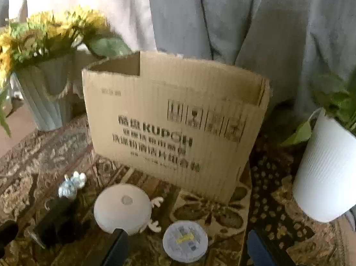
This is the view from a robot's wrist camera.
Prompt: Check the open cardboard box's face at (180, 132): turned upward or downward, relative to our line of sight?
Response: down

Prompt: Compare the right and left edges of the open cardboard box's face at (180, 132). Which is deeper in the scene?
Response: left

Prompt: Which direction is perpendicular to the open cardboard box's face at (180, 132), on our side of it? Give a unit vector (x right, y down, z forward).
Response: (-0.41, 0.49, -0.77)

